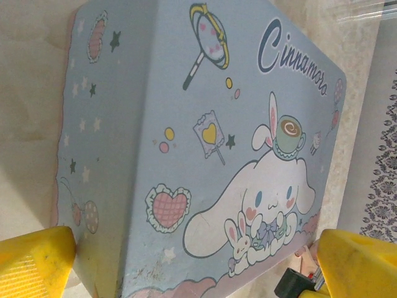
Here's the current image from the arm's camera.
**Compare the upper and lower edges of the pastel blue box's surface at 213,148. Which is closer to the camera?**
Upper.

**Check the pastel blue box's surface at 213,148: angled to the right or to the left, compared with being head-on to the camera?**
Right.

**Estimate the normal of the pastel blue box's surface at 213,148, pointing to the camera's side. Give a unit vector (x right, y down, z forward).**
x=0.70, y=0.18, z=-0.69

